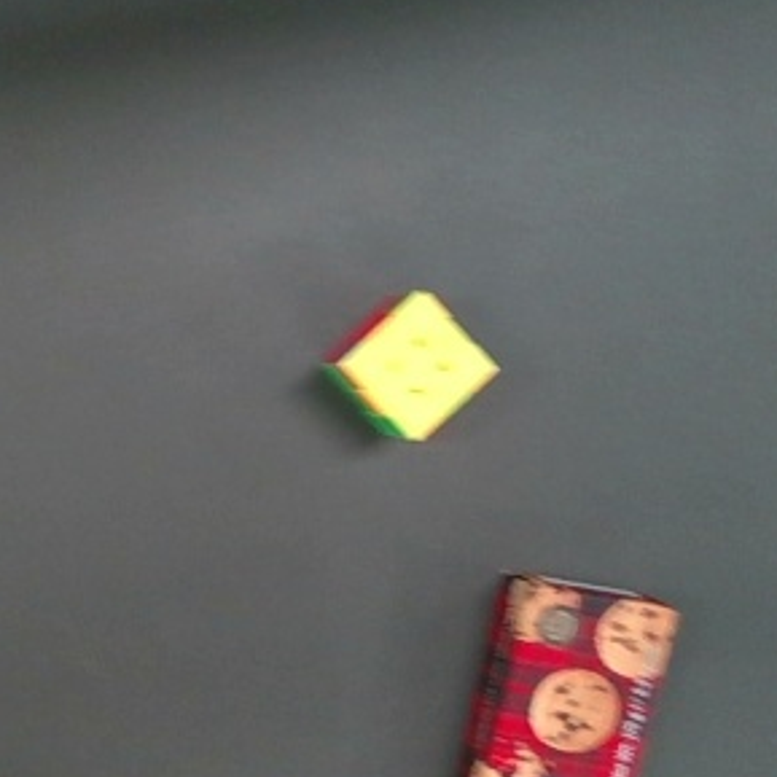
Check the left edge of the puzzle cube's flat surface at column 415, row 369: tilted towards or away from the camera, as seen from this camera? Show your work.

Normal (right, down, forward): x=0.28, y=0.02, z=-0.96
Result: towards the camera

